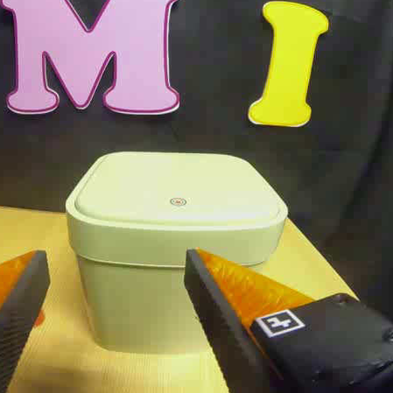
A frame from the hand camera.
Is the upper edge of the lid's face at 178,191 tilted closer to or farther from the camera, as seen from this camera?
Farther.
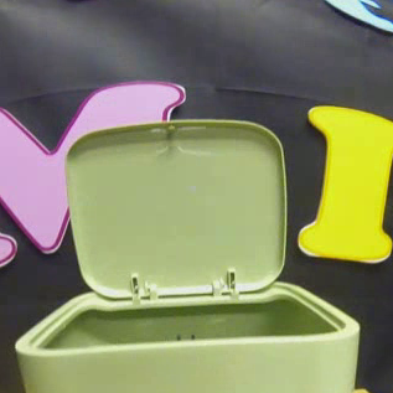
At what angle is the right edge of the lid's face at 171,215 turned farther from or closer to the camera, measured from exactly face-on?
0°.
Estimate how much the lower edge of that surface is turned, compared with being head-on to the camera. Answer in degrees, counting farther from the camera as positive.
-2
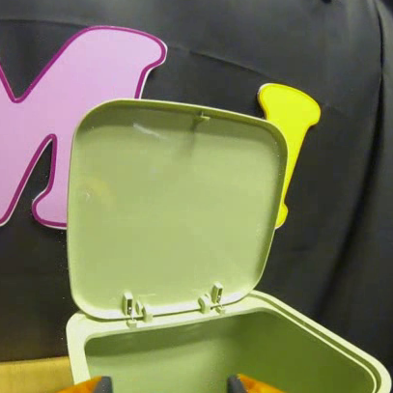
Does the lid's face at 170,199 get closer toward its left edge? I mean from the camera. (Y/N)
Y
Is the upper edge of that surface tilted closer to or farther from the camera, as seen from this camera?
Closer.
